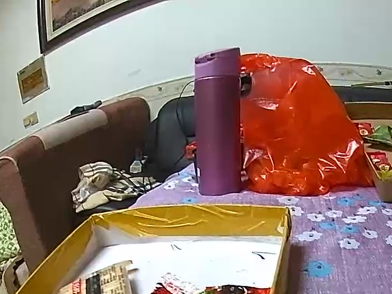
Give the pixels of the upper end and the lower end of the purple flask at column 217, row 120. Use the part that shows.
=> column 216, row 48 and column 220, row 194
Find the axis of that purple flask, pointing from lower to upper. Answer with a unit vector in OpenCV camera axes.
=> x=-0.09, y=-0.99, z=-0.07
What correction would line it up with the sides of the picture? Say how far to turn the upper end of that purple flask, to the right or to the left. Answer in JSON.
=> {"turn": "right", "degrees": 2}
